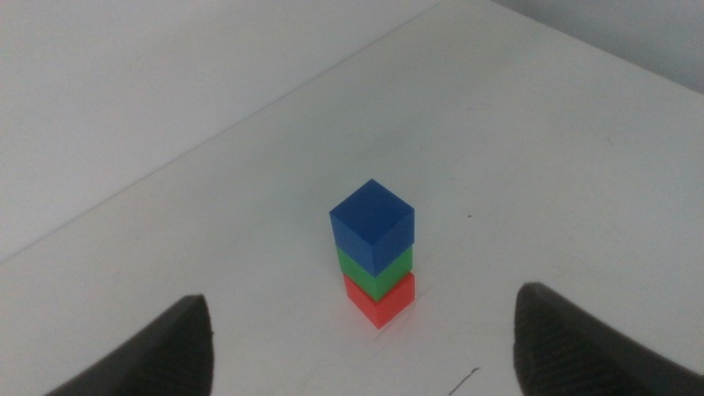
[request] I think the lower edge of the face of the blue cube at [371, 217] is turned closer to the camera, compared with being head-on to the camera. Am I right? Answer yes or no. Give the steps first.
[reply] Normal (right, down, forward): (-0.09, -0.55, -0.83)
Result: yes
